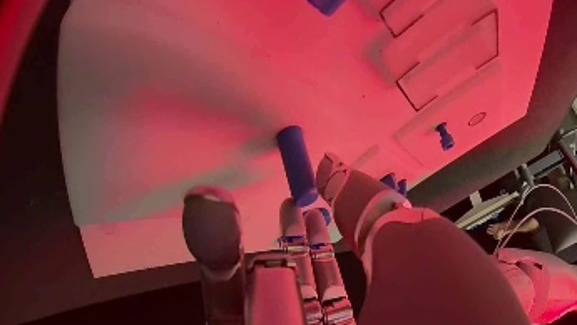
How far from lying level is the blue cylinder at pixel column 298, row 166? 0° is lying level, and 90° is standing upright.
86 degrees

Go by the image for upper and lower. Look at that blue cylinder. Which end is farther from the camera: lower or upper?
The upper end

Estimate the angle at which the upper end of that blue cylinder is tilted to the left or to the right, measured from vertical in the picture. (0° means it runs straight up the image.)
To the left by 16 degrees

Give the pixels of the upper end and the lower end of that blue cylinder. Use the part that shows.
column 287, row 126 and column 309, row 204

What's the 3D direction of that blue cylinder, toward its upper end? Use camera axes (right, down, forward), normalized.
x=-0.26, y=-0.77, z=0.58

